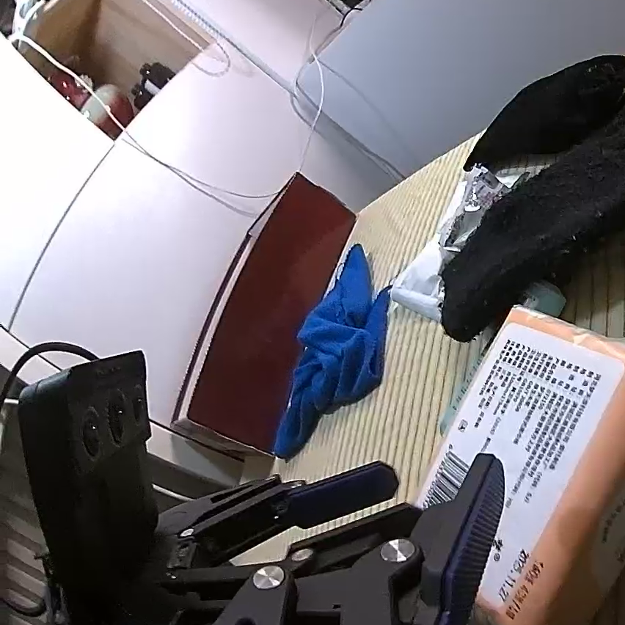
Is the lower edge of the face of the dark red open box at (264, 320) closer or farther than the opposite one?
Closer
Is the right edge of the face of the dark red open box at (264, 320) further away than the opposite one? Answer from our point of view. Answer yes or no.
Yes
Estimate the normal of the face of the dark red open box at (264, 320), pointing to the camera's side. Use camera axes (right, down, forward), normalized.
x=0.43, y=-0.23, z=-0.87
